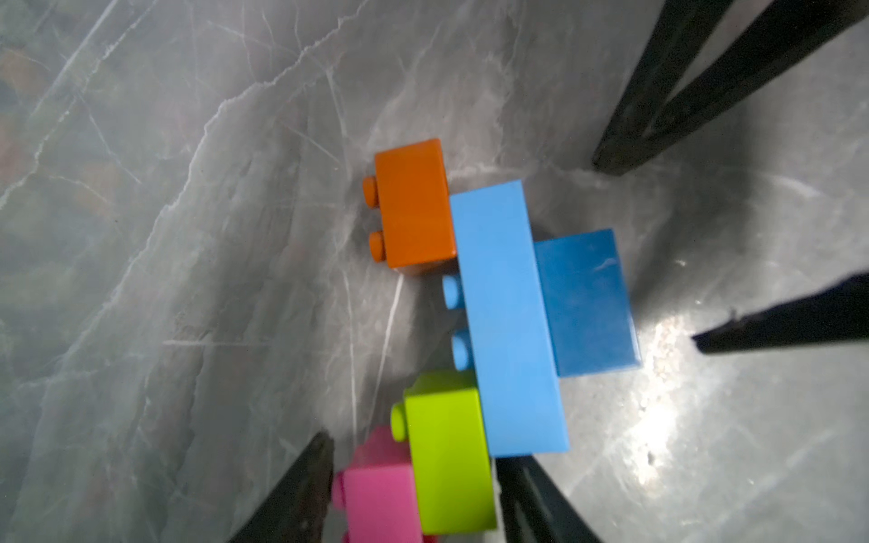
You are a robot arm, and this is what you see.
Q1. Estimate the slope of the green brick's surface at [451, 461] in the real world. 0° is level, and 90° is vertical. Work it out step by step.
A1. Normal (right, down, forward): x=-0.15, y=-0.06, z=-0.99
Up: x=-0.14, y=-0.10, z=-0.98
Result: 3 degrees

